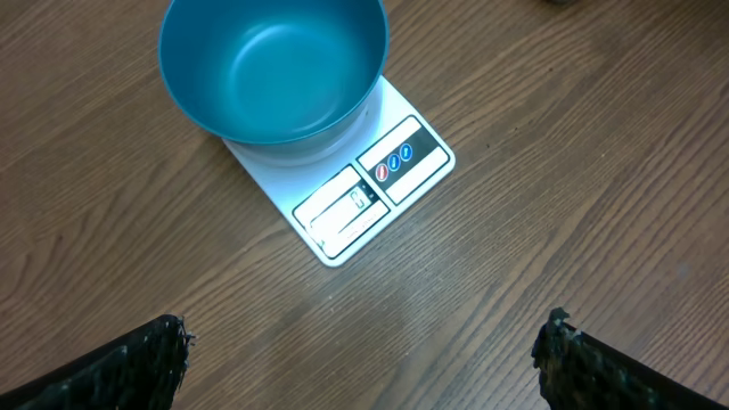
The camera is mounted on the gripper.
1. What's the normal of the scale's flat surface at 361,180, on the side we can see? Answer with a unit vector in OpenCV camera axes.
x=0.05, y=-0.15, z=-0.99
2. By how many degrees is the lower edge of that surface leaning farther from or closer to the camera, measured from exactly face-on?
Closer to the camera by 12 degrees.
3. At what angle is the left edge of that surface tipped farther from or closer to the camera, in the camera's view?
Closer to the camera by 2 degrees.
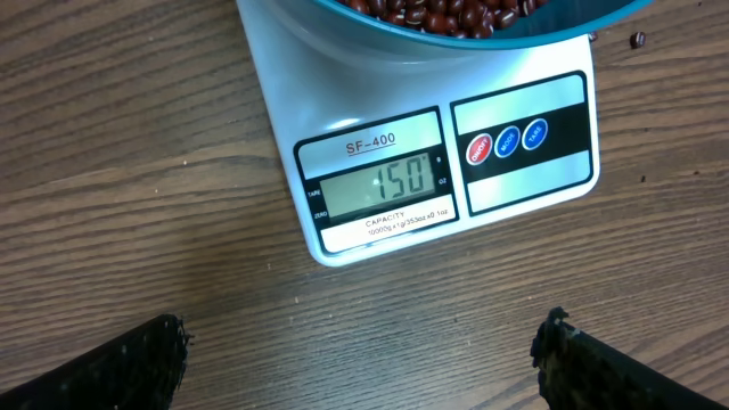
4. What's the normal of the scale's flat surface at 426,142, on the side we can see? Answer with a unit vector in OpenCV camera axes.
x=0.13, y=0.21, z=-0.97
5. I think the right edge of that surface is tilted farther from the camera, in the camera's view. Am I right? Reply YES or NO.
YES
